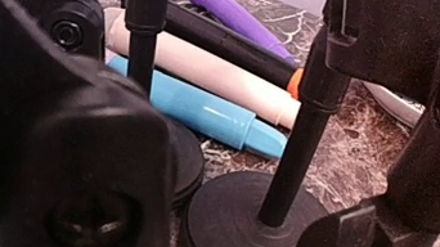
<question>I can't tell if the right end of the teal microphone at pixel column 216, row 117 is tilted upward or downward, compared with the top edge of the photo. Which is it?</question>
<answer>down</answer>
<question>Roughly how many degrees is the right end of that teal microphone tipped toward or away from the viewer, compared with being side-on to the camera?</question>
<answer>7 deg toward</answer>
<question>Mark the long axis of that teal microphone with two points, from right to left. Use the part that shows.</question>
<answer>column 283, row 150 and column 148, row 85</answer>
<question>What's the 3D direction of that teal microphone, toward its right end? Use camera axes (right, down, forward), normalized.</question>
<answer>x=0.90, y=0.43, z=-0.11</answer>
